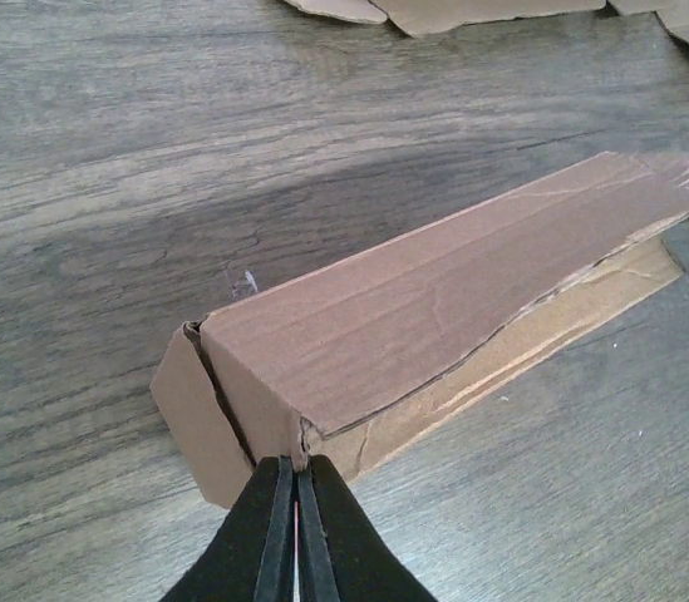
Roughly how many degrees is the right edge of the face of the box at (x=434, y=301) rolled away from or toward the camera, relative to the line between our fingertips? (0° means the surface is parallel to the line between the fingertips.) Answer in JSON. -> {"direction": "toward", "degrees": 1}
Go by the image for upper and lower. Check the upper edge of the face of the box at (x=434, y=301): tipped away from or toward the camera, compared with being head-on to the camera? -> away
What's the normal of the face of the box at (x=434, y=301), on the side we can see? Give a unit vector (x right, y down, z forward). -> (0.04, -0.77, -0.64)
